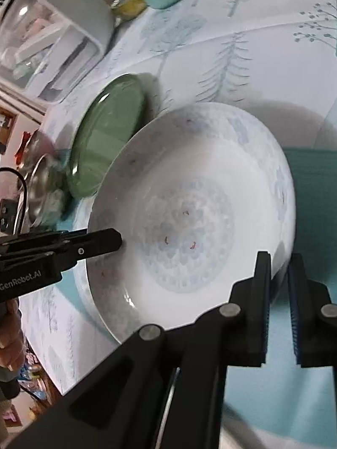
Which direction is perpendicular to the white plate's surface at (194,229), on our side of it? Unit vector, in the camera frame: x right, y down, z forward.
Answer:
x=-0.69, y=-0.17, z=-0.71
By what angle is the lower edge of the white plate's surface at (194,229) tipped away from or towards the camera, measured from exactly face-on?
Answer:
Towards by 11 degrees
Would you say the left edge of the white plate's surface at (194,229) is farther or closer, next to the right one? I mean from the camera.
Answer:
Farther
